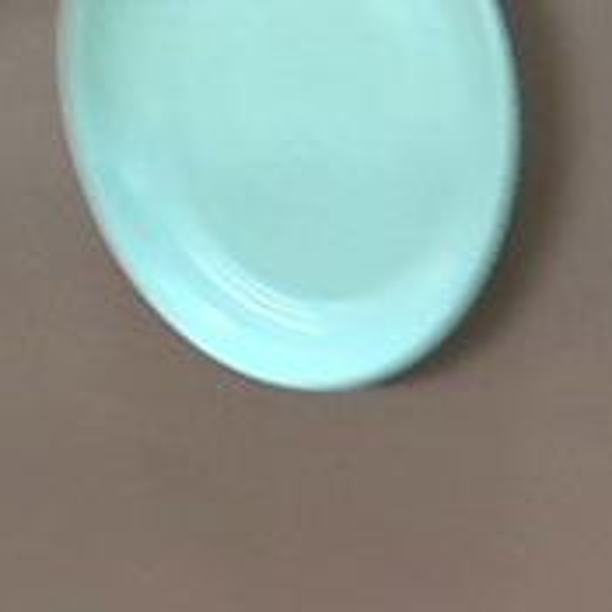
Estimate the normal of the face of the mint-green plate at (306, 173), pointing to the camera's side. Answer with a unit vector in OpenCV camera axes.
x=-0.53, y=0.25, z=-0.81

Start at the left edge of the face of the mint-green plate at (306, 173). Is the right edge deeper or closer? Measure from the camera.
closer

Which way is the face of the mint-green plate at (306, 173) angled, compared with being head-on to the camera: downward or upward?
down

